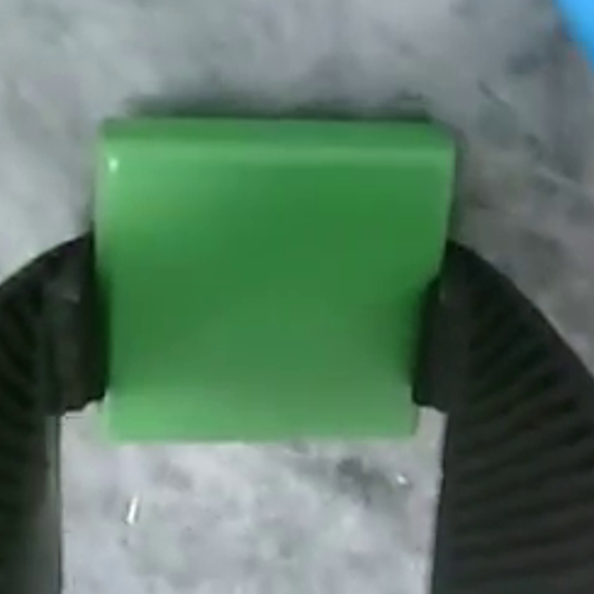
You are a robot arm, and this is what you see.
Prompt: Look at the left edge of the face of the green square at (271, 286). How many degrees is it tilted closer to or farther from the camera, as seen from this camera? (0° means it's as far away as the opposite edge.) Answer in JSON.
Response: {"direction": "closer", "degrees": 3}

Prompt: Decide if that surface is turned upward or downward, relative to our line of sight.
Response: Down.

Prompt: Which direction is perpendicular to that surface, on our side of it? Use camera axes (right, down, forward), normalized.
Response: [0.06, 0.53, -0.85]

